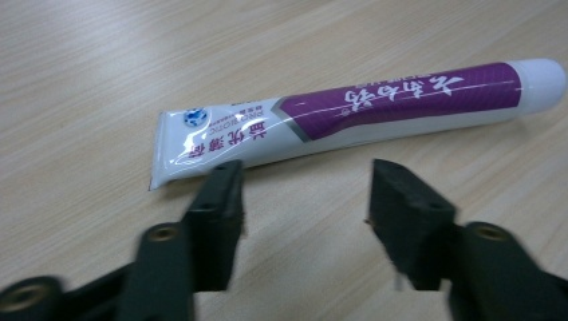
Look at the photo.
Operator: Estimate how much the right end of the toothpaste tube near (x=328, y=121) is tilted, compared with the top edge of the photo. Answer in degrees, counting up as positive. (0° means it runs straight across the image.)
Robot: 9
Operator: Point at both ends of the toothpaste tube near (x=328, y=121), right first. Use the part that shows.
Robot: (x=565, y=84) and (x=142, y=151)
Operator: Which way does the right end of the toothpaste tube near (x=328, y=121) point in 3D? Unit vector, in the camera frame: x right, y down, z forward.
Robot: x=0.99, y=-0.15, z=-0.06
